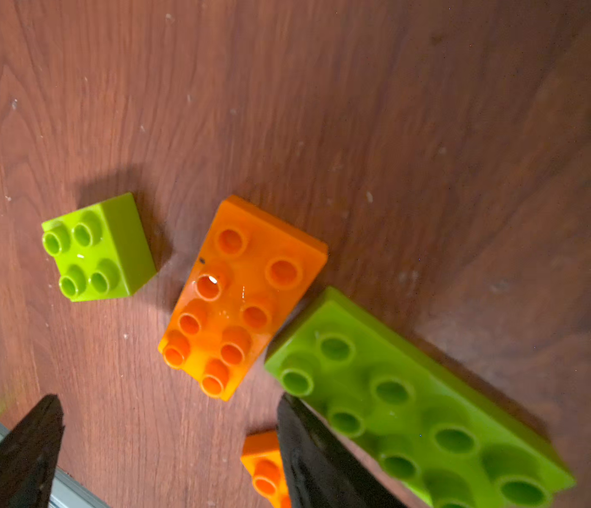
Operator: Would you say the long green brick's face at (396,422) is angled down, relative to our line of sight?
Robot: yes
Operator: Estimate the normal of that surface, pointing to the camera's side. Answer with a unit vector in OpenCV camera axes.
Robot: [-0.01, 0.24, -0.97]
